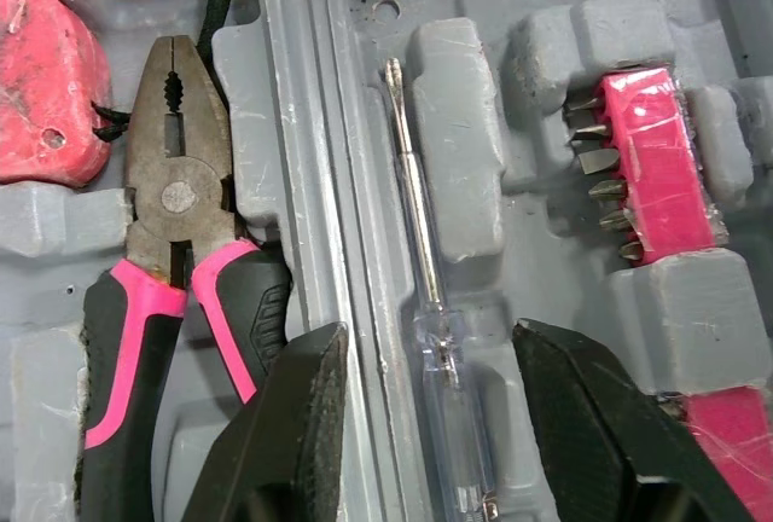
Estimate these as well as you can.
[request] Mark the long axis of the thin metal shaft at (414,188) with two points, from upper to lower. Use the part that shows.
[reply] (389,58) and (436,306)
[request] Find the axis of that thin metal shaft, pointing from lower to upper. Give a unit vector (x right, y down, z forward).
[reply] x=-0.17, y=-0.97, z=0.19
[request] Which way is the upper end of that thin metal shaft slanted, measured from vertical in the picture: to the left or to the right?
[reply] To the left.
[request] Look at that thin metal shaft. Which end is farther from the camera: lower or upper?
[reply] The upper end.
